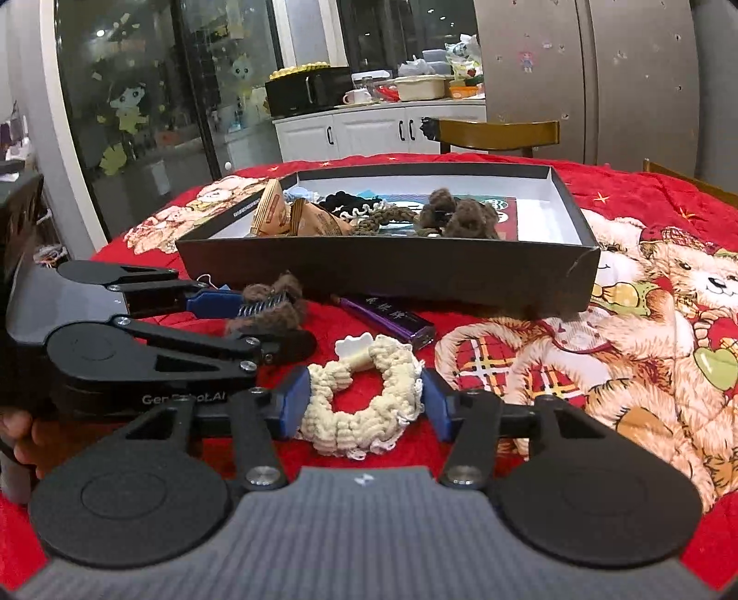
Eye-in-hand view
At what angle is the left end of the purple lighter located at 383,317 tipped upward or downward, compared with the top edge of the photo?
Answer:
upward by 24°
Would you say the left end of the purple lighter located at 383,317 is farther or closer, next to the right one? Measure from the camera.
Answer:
farther
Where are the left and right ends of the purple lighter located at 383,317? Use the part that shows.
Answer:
333,294 and 433,339
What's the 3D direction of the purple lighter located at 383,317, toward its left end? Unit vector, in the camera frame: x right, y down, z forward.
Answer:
x=-0.69, y=-0.29, z=0.66
